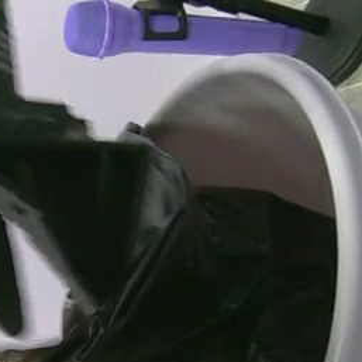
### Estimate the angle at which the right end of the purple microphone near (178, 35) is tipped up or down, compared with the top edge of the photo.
0°

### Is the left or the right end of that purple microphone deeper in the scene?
Right

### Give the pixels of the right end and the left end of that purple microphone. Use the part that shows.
(302, 36) and (64, 36)

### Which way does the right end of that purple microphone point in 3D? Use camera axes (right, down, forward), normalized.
[0.86, -0.03, 0.50]

